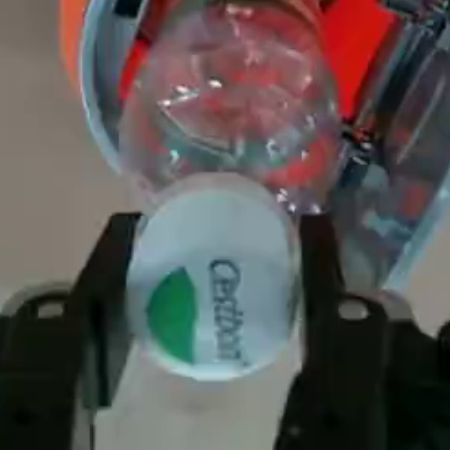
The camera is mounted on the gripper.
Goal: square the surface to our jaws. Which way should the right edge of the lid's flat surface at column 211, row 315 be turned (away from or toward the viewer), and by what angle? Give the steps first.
Normal (right, down, forward): [0.04, 0.48, -0.88]
Line between the fingertips: [1.00, 0.01, -0.07]
Result: turn it toward the viewer by 6°
